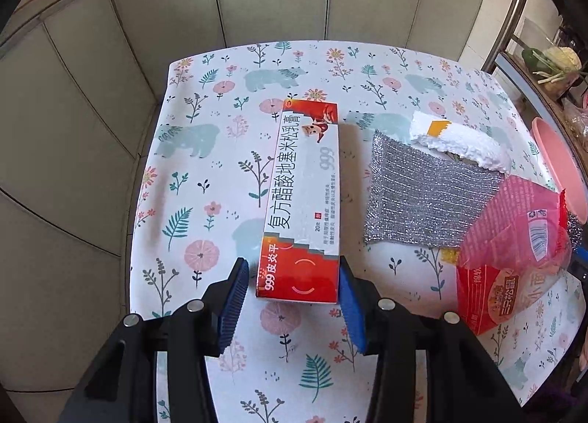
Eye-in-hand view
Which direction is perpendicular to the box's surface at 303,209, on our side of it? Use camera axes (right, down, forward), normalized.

x=0.01, y=-0.36, z=-0.93

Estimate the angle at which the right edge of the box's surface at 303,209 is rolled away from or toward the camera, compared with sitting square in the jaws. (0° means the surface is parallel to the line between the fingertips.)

1° toward

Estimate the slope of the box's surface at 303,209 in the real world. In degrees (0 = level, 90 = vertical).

2°

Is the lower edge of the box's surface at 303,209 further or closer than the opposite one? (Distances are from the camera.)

Closer

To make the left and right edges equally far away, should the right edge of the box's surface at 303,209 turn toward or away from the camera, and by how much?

Turn it 3° toward the camera

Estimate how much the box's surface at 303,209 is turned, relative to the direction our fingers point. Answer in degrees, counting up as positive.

38

